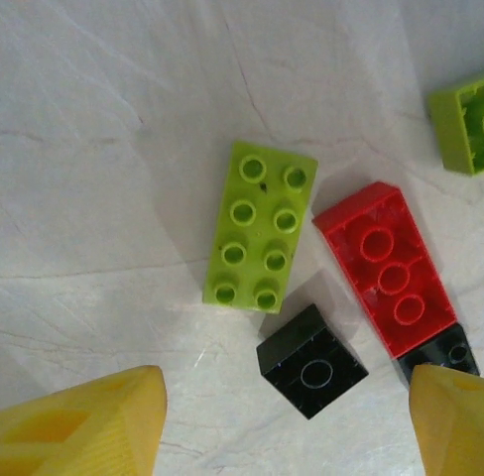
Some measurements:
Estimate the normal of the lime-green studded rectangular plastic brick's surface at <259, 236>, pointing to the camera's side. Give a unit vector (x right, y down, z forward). x=0.07, y=0.26, z=-0.96
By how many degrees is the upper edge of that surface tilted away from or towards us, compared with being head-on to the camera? 15 degrees towards us
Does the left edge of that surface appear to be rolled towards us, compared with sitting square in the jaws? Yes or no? yes
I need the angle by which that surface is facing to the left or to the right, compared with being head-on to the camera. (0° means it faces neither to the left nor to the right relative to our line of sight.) 6 degrees to the right
